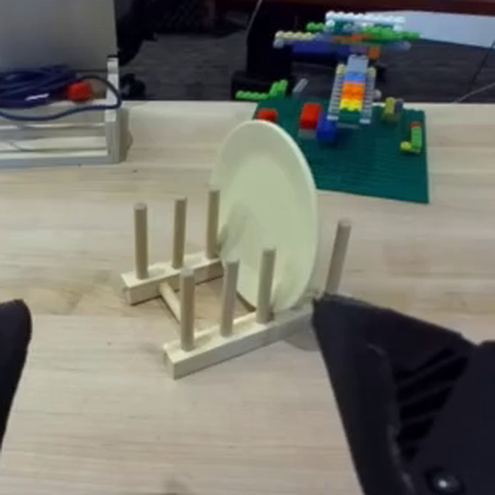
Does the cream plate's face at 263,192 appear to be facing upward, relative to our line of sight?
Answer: no
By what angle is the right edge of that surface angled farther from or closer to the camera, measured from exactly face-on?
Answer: closer by 52°
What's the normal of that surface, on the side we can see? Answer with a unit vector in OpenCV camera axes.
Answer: [-0.76, 0.36, -0.54]
